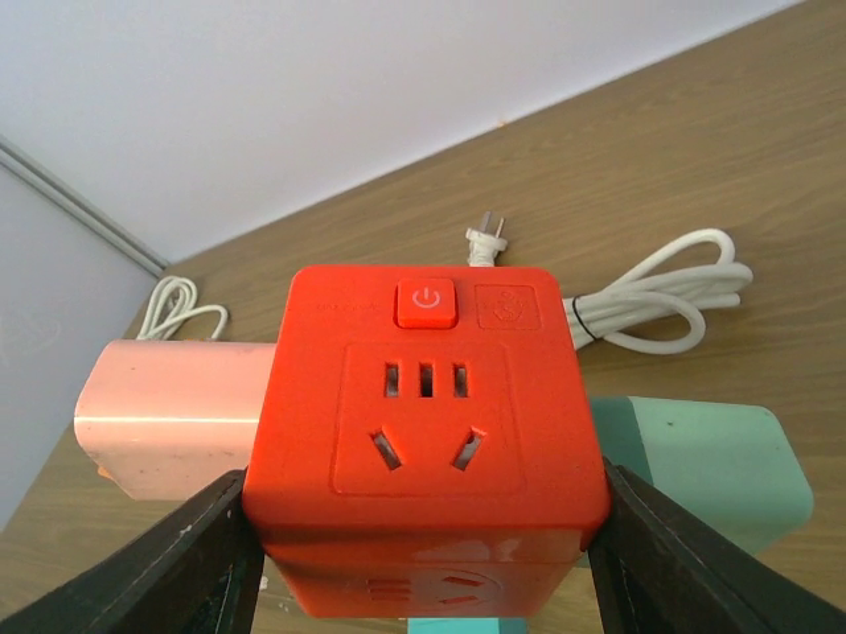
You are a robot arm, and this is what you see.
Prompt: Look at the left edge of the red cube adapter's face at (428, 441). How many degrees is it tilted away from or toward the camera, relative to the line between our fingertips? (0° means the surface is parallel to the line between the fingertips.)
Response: Toward by 1°

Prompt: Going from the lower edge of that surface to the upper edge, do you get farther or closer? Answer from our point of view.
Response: Farther

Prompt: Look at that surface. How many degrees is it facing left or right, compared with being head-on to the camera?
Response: Right by 1°

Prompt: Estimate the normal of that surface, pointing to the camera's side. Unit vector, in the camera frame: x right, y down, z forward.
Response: (0.01, -0.64, -0.77)

